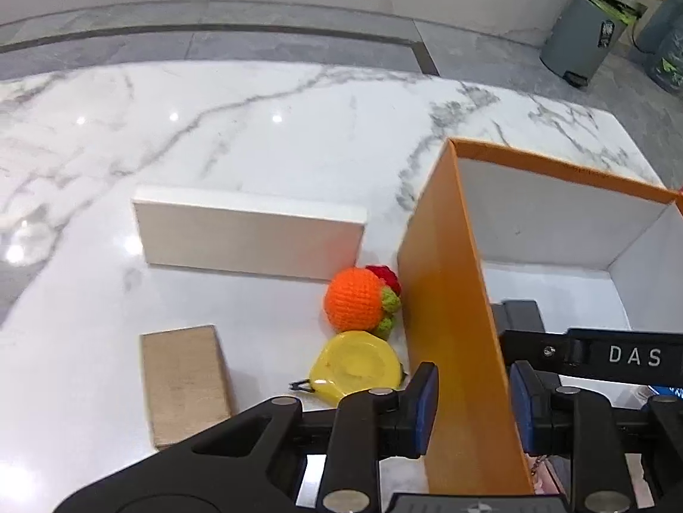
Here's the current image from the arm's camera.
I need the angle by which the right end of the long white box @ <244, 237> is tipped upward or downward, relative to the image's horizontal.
Downward by 7°

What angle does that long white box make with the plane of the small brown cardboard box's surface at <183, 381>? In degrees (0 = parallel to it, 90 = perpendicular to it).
0°

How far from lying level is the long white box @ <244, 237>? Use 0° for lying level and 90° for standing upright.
2°

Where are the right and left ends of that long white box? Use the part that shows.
<363, 251> and <128, 222>

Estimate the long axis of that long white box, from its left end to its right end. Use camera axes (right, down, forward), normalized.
(0.99, 0.12, 0.11)

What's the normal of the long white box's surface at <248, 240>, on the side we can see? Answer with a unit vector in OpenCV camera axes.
(0.00, 0.73, -0.68)

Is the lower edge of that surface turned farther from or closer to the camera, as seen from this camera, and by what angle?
Farther from the camera by 45°

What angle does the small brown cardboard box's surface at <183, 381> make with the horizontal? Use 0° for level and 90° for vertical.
1°

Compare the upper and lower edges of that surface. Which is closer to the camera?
The lower edge

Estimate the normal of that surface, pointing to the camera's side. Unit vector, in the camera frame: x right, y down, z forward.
(0.16, -0.58, -0.80)

